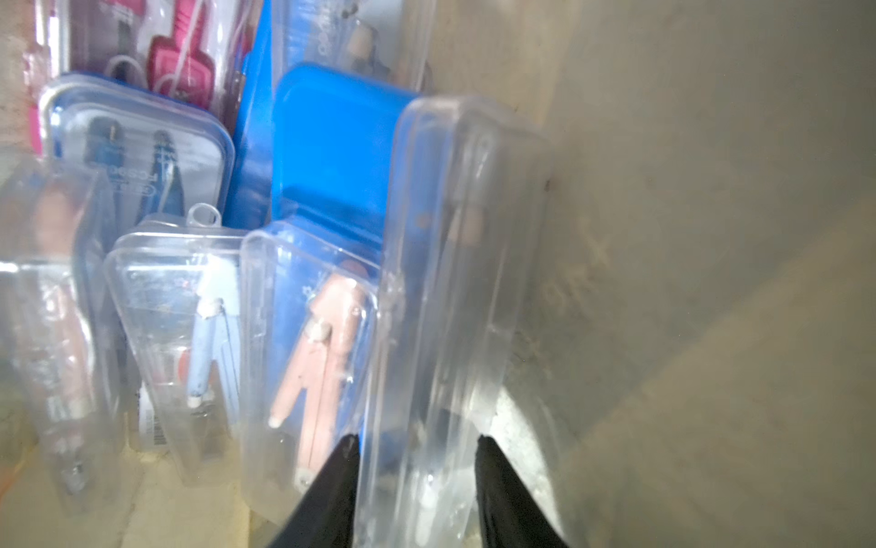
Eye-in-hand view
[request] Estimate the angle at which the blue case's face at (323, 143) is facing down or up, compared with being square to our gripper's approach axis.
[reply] up by 13 degrees
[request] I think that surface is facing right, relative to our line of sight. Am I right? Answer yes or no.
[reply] no
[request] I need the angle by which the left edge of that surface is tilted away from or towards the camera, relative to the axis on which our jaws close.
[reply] away from the camera by 13 degrees
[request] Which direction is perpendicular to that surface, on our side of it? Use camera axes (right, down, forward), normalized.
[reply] [-0.18, 0.23, -0.96]
